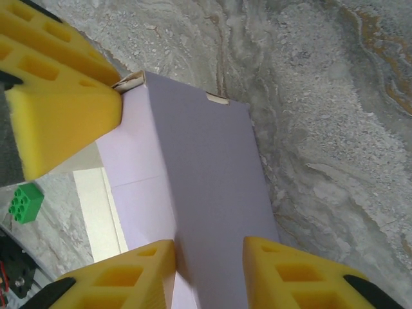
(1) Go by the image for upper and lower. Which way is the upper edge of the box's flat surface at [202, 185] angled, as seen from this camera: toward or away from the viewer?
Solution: Away from the viewer
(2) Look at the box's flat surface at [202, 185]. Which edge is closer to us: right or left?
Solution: The left edge
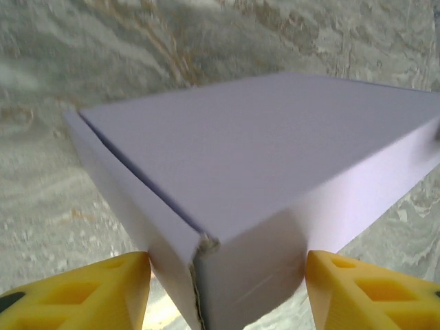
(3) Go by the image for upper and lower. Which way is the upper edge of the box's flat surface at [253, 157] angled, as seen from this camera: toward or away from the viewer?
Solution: Away from the viewer
